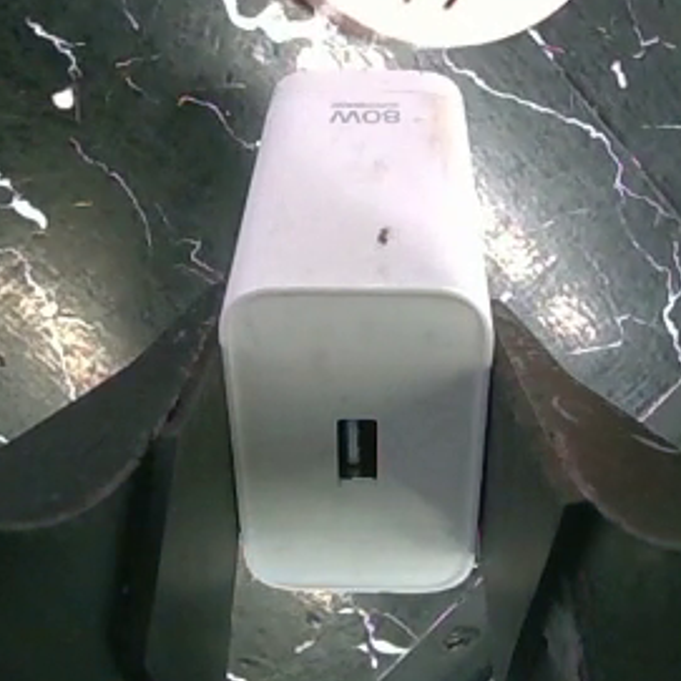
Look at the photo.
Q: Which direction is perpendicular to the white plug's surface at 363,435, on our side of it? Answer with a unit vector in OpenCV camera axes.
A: [-0.06, 0.56, -0.83]
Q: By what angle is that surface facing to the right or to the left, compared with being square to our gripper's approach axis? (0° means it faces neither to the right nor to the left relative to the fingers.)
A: left by 1 deg
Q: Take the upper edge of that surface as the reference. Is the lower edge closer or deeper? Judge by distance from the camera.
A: deeper
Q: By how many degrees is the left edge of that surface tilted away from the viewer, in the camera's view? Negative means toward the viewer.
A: 3
